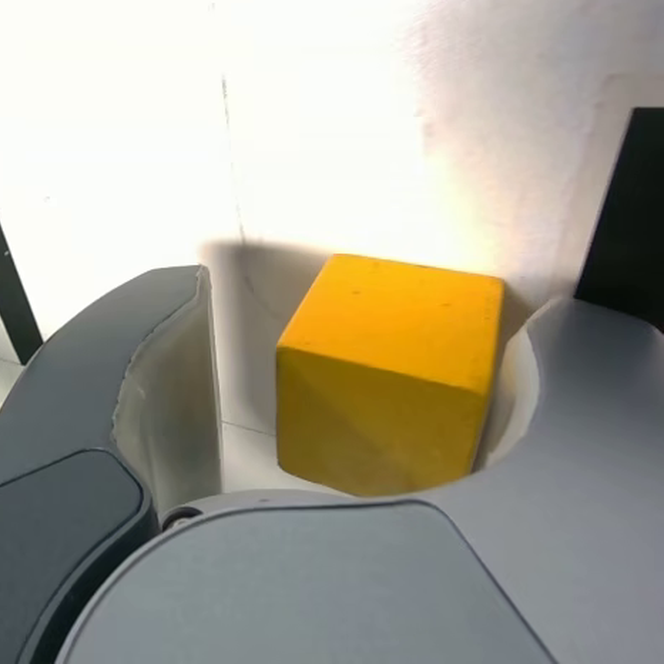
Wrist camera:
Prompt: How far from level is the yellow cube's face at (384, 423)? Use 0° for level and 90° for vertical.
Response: 8 deg

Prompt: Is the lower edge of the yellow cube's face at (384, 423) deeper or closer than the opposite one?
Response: deeper

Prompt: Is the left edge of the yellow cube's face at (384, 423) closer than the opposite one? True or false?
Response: false

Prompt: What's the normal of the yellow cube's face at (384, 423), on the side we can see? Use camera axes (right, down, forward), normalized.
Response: (-0.33, 0.46, -0.82)

